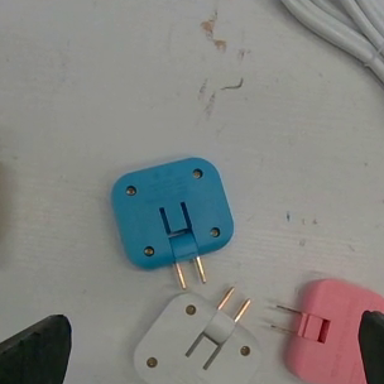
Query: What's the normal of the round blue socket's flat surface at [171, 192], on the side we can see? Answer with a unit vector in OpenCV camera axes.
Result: [0.15, -0.16, -0.98]
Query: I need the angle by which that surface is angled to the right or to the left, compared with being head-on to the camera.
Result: 6 degrees right
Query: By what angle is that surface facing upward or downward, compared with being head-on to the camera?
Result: 9 degrees up
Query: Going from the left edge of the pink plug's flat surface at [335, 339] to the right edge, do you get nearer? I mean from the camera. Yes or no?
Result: no
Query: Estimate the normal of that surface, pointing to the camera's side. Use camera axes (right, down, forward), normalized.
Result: [0.13, -0.18, -0.97]
